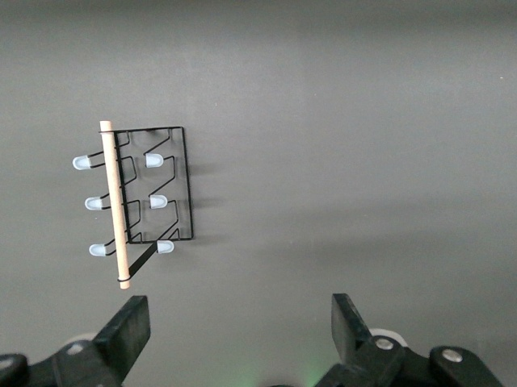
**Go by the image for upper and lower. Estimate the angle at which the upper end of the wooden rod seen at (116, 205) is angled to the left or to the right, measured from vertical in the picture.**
Left by 7 deg

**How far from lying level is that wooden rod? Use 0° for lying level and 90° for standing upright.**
1 deg

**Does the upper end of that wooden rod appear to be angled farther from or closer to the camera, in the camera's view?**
Closer

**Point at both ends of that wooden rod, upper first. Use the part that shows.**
(107, 121) and (126, 288)

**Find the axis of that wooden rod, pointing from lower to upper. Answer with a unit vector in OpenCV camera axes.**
[-0.03, -0.98, -0.17]

